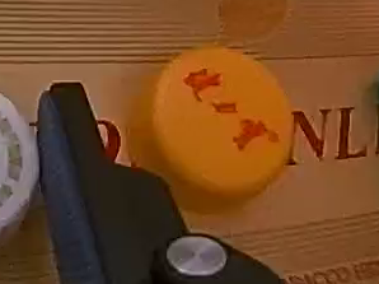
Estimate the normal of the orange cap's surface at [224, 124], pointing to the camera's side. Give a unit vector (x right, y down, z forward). [0.36, -0.26, -0.90]
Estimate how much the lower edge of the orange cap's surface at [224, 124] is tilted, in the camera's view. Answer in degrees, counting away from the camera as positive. -18
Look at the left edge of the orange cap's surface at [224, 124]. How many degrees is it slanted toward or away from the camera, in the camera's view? 24° toward.
